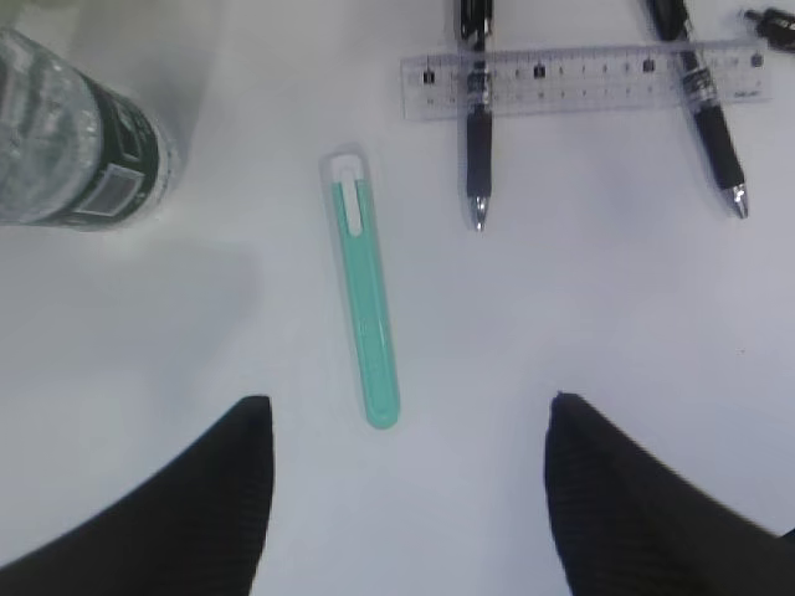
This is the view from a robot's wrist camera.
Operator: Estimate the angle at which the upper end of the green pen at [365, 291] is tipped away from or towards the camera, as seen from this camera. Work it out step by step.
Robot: Ends: upper [344, 154]; lower [386, 428]
Axis, lower to upper (right, down, forward): [-0.15, -0.99, -0.05]
Result: towards the camera by 2 degrees
